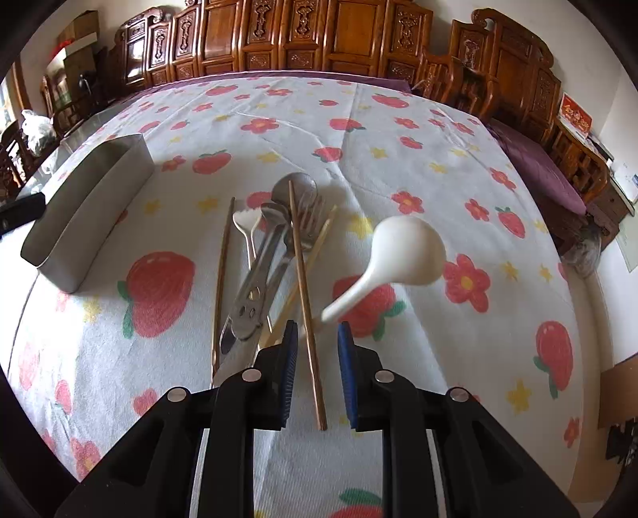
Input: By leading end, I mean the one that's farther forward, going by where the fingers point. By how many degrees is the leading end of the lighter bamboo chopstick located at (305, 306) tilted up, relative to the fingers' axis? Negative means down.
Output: 45
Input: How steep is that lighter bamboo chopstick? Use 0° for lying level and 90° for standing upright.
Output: 1 degree
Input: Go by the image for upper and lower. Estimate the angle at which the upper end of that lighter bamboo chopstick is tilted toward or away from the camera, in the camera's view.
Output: 29 degrees away from the camera
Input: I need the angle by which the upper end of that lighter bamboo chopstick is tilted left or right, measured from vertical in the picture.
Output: 8 degrees left
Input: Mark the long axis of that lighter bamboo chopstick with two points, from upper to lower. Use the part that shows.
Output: (290, 180) and (324, 430)
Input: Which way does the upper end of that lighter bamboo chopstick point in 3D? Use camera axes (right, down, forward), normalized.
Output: (-0.15, -0.83, 0.53)
